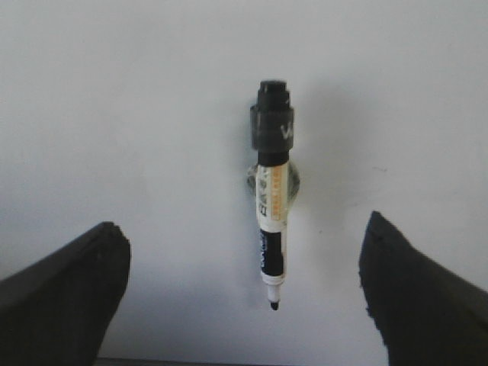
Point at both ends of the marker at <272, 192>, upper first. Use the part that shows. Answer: <272, 80> and <273, 309>
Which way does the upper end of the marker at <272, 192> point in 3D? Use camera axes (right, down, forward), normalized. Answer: x=-0.04, y=-0.89, z=-0.46
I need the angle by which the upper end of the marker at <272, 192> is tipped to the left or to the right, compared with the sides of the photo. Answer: 0 degrees
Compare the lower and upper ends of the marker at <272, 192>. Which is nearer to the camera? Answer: the upper end
